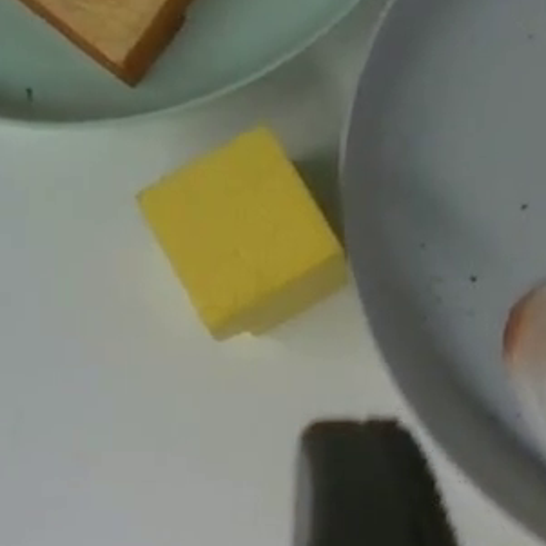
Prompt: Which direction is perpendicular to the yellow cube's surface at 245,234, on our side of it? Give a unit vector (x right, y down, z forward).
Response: x=-0.10, y=-0.21, z=-0.97

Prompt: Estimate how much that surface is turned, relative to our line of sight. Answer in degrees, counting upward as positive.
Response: 13

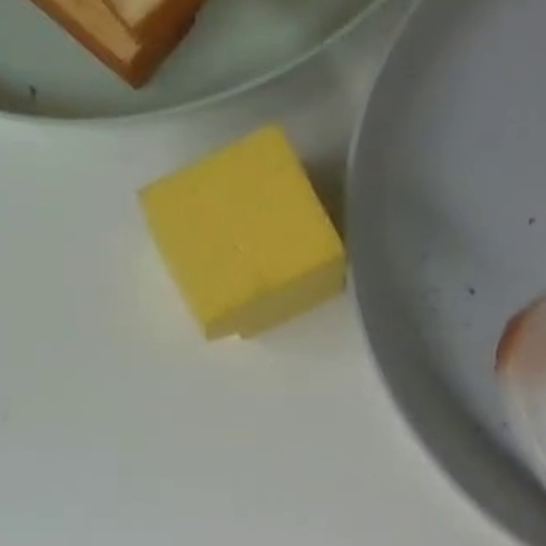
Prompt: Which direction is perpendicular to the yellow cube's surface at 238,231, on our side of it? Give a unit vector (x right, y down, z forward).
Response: x=-0.05, y=-0.25, z=-0.97

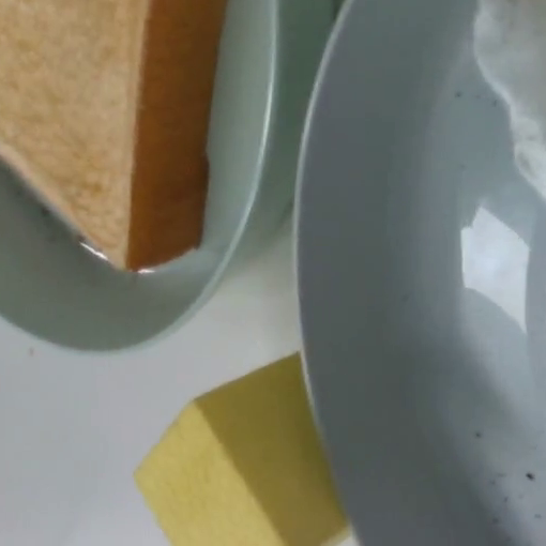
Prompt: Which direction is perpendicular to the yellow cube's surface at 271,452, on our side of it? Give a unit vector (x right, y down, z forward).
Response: x=0.18, y=-0.42, z=-0.89

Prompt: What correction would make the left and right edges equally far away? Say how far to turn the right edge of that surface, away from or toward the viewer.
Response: turn it toward the viewer by 10 degrees

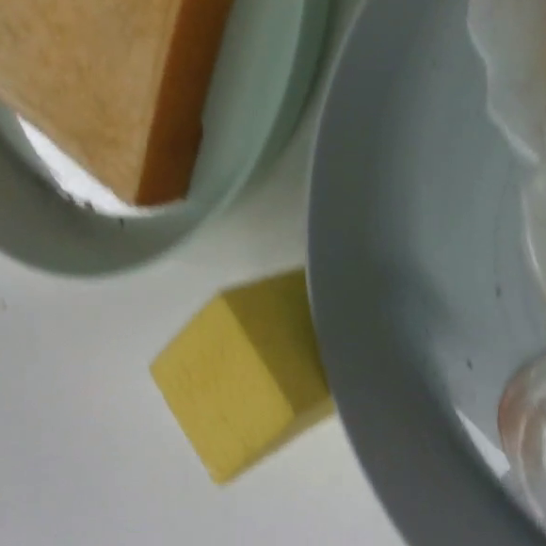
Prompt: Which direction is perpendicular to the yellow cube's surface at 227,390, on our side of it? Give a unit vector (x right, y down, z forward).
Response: x=-0.66, y=0.18, z=-0.73

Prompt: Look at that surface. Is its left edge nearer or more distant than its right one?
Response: more distant

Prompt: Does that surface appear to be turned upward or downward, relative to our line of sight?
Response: downward

